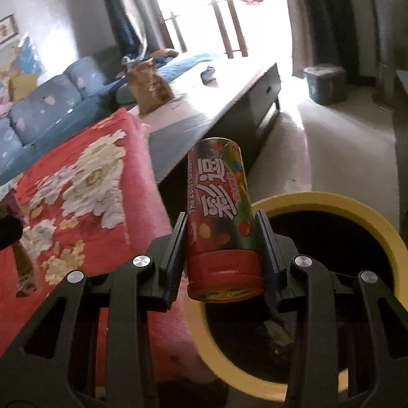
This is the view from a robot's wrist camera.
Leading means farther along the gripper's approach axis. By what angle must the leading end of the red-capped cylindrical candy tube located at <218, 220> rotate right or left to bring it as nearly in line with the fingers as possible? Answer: turn it 4° right
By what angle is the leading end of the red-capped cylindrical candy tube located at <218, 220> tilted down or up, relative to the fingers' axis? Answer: 33° up
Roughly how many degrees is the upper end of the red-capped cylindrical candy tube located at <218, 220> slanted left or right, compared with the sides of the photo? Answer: 4° left
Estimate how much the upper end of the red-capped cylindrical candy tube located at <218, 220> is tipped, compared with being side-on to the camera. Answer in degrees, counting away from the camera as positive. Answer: 33
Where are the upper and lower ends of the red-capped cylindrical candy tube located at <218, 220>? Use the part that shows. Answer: <213, 137> and <224, 302>
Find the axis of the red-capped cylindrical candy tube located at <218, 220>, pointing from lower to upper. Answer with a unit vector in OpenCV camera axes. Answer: (-0.01, -0.84, 0.55)
